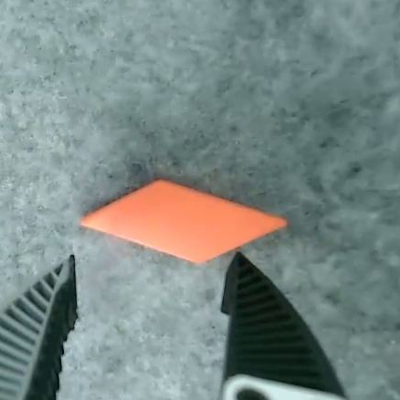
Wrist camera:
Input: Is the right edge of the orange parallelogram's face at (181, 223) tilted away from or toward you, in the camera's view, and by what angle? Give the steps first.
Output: Normal (right, down, forward): [0.11, 0.17, -0.98]
Result: Away from me by 4 deg.
